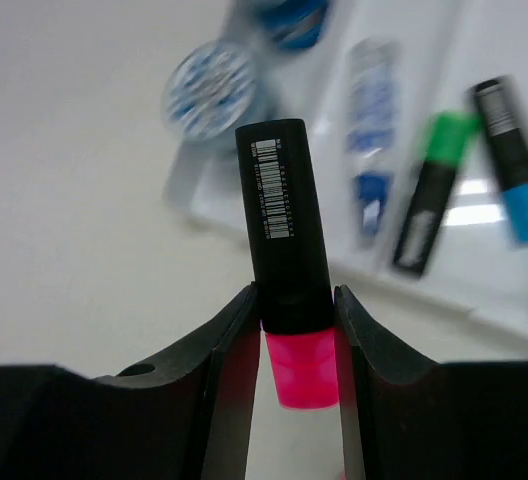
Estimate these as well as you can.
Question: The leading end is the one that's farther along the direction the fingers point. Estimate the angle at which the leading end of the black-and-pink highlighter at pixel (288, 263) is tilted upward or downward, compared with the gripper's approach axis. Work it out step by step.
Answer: Ends: upper (271, 121); lower (306, 410)
Axis, lower to upper (right, down, forward): (-0.12, -0.99, -0.05)
Fingers: (0.07, -0.76, 0.64)
Result: 44° up

